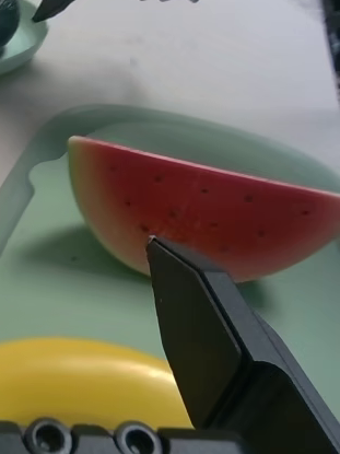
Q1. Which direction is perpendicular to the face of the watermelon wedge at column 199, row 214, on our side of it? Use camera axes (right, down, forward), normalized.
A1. (0.06, 0.40, -0.91)

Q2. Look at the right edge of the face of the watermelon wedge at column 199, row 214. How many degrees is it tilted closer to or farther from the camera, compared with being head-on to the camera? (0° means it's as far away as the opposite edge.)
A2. 7° farther from the camera

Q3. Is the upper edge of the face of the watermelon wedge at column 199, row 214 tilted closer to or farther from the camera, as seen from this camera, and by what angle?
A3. 22° closer to the camera

